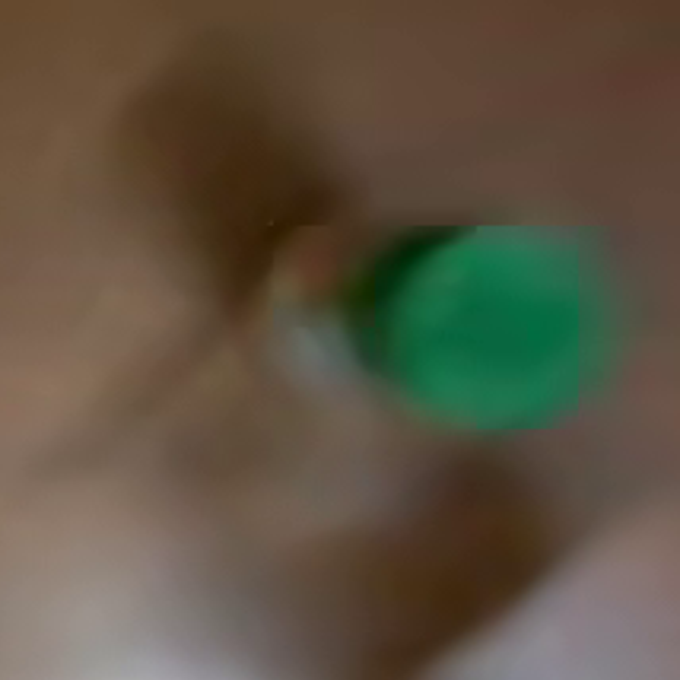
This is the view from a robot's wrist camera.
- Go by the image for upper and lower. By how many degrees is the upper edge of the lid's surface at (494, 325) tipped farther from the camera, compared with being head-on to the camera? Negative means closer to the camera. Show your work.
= Normal (right, down, forward): (0.56, 0.16, -0.82)
Result: -10
